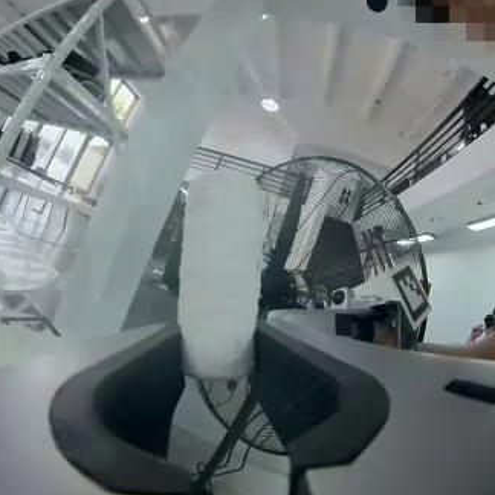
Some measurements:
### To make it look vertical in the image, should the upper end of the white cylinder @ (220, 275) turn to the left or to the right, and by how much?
Turn it to the left by 2 deg

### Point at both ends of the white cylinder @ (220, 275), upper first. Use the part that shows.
(223, 168) and (216, 390)

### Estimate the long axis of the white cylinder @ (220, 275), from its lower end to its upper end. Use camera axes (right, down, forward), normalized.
(0.01, -1.00, 0.04)

